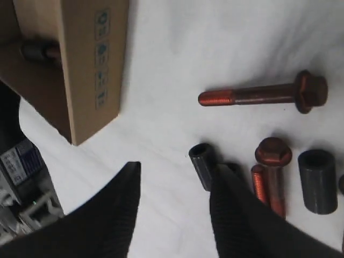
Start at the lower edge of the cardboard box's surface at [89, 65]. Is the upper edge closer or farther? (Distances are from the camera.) closer
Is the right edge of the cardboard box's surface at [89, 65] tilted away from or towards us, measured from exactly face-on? away from us
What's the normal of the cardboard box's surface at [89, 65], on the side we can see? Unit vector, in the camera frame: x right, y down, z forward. x=0.82, y=0.52, z=-0.24
